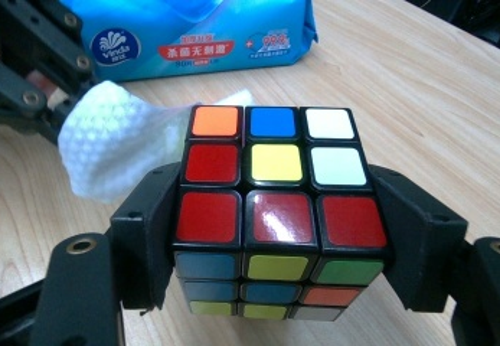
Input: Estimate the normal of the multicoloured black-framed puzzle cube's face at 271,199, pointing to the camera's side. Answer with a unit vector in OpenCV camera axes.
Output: x=0.05, y=-0.60, z=-0.79
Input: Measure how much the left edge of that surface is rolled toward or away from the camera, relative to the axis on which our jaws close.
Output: toward by 1 degree
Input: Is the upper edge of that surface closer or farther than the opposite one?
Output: farther
